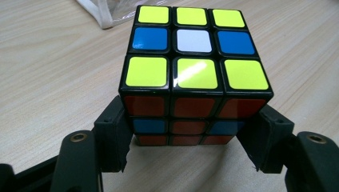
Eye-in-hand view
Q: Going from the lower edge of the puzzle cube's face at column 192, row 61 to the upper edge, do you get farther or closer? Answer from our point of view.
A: Farther.
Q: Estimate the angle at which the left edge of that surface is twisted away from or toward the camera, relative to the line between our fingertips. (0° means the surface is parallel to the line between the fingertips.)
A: Toward the camera by 2 degrees.
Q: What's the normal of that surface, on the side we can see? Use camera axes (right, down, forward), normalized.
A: (0.04, -0.53, -0.85)
